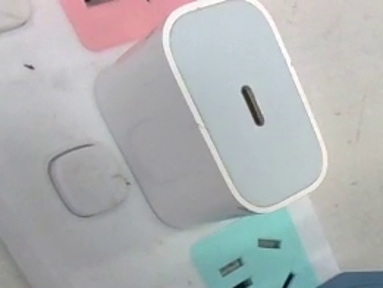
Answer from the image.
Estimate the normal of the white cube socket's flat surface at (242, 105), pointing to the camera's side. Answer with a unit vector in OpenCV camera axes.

[0.39, -0.19, -0.90]

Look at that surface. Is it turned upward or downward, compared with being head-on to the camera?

Up

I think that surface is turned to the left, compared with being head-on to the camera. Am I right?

No

